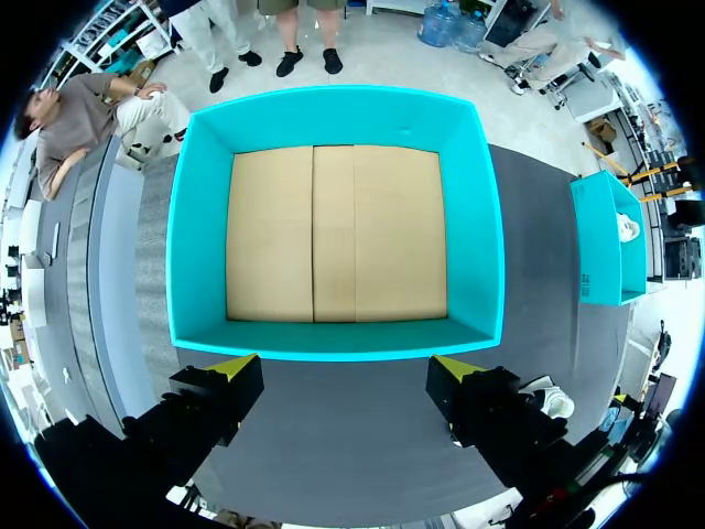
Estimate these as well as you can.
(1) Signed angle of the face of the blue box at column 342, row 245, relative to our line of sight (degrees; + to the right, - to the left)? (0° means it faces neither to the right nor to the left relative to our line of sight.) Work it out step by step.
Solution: Normal (right, down, forward): [0.05, -0.03, -1.00]
Result: 0
